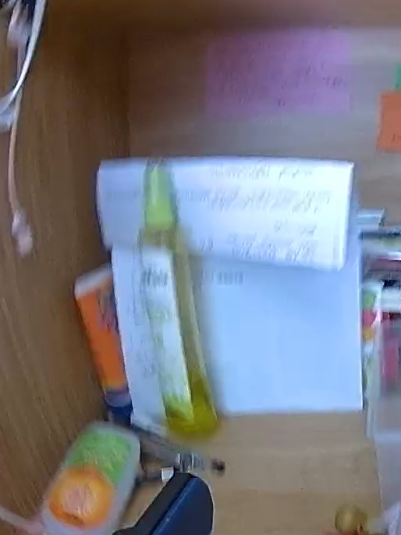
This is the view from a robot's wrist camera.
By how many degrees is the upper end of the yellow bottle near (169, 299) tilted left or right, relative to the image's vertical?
Left by 8 degrees
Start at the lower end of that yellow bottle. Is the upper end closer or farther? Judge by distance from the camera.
Closer
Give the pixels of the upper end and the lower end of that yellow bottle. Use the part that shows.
(157, 162) and (194, 436)
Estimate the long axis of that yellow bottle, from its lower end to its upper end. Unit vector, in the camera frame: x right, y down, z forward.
[-0.11, -0.97, -0.20]
